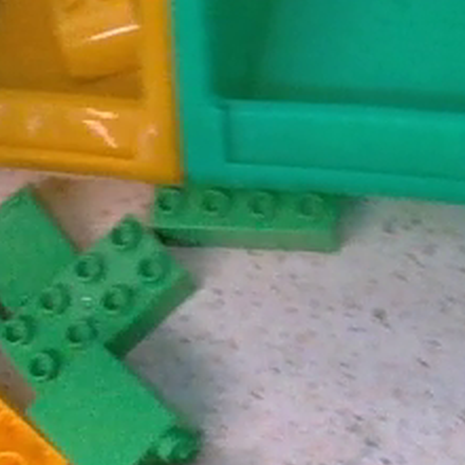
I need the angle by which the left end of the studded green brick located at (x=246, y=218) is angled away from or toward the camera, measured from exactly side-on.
13 degrees away from the camera

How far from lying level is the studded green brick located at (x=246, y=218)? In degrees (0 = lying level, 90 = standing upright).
1 degree

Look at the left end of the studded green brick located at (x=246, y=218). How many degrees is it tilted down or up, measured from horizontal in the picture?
3 degrees up

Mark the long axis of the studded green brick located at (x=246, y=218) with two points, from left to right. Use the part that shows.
(x=151, y=213) and (x=340, y=224)

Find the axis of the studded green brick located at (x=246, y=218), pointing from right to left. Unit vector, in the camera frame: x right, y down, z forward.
x=-0.97, y=-0.06, z=0.24

